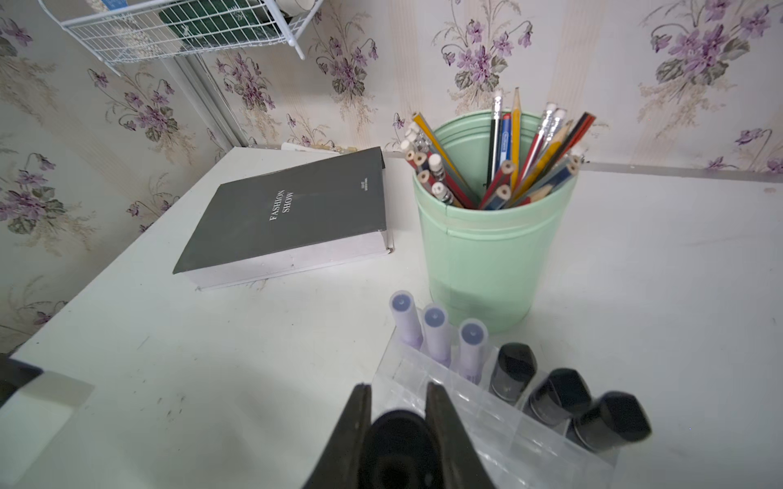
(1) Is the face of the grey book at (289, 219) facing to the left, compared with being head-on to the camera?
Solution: Yes.
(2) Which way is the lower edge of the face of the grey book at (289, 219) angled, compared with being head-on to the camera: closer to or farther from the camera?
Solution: Closer.
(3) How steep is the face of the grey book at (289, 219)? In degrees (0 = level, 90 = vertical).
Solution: 1 degree.
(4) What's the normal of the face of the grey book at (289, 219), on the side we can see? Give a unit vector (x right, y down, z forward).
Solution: [-0.20, -0.62, -0.76]
